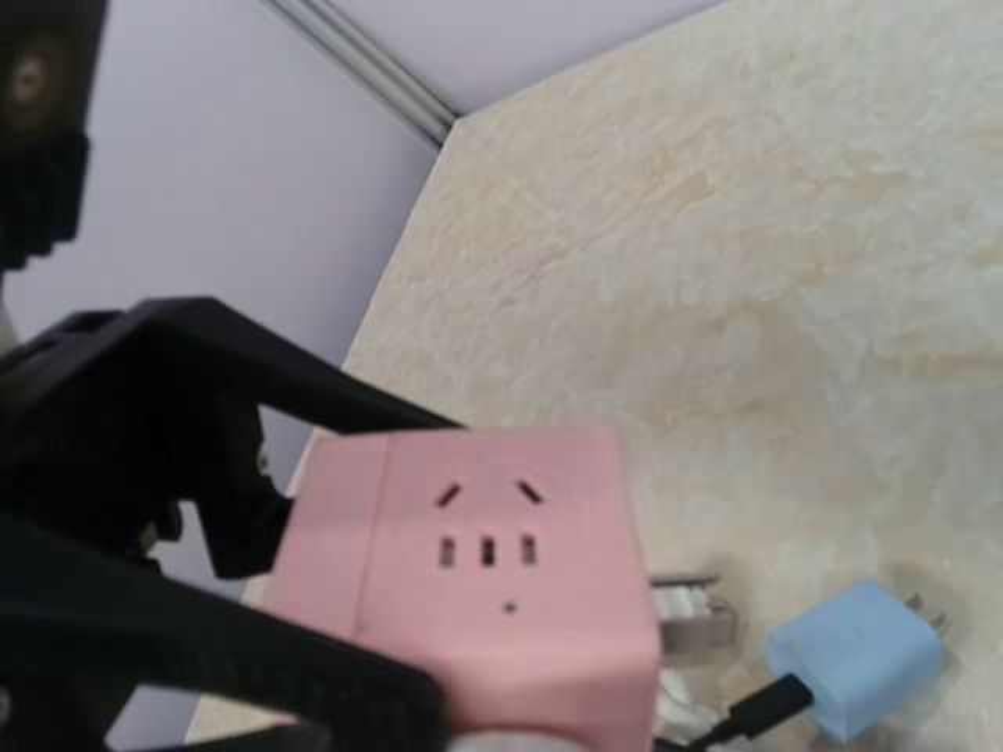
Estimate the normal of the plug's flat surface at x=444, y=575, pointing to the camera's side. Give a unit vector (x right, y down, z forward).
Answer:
x=-0.04, y=-0.86, z=-0.51
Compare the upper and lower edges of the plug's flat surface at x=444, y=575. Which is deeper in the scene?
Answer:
Upper.
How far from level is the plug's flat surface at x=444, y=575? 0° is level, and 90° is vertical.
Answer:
44 degrees.
